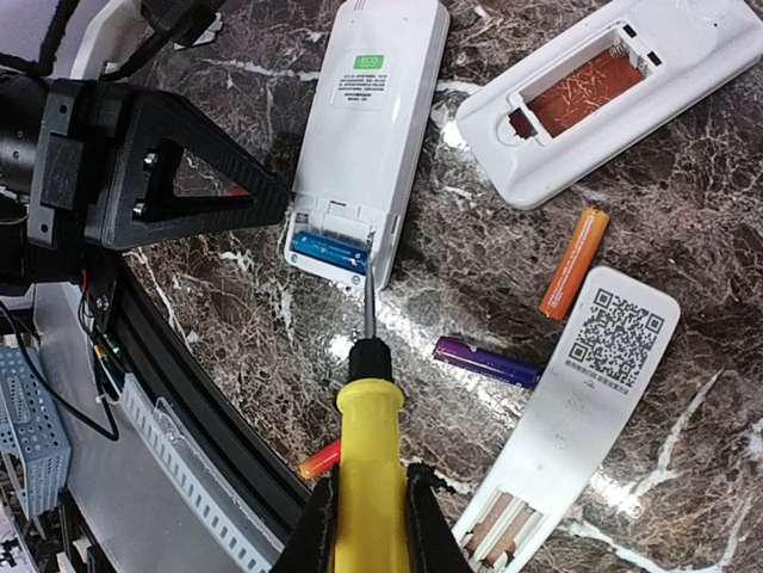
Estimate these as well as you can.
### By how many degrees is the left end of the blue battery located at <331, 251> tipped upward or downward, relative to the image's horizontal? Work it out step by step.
Ends: left <293, 239>; right <368, 263>
Result: 18 deg up.

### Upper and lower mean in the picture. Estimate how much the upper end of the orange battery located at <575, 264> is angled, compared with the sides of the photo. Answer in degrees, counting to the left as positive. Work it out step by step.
Ends: upper <599, 210>; lower <549, 317>
Result: -25

